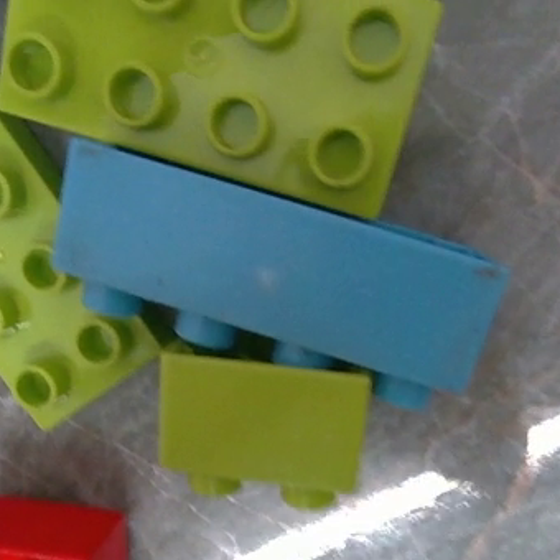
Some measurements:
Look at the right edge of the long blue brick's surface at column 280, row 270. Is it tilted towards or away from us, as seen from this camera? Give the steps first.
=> Normal (right, down, forward): x=-0.16, y=0.15, z=-0.98
Result: towards
